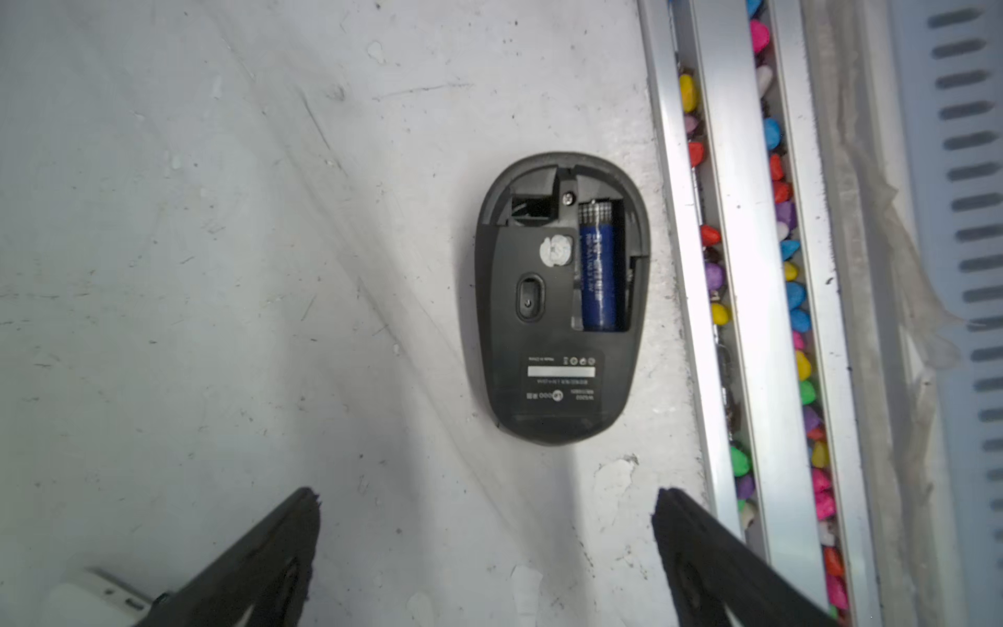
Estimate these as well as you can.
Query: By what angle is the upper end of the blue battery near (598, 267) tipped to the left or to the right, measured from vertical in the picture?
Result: 1° left
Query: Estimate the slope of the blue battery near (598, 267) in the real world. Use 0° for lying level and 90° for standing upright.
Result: 3°
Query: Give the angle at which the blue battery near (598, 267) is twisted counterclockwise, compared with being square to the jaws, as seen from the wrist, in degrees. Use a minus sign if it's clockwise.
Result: 3
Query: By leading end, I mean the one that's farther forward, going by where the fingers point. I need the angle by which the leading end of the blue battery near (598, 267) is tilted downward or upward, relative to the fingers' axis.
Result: 67° up
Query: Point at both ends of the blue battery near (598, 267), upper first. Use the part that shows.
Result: (596, 201) and (600, 331)
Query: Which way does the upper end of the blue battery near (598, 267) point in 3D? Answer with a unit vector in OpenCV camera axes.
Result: x=-0.05, y=-1.00, z=-0.08
